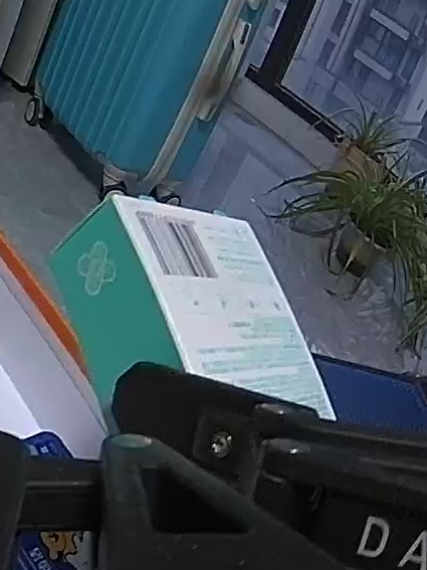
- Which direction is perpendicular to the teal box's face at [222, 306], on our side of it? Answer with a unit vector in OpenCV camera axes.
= x=0.70, y=-0.55, z=-0.45
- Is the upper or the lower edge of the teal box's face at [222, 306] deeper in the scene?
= the upper edge
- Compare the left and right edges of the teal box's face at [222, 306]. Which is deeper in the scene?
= the right edge
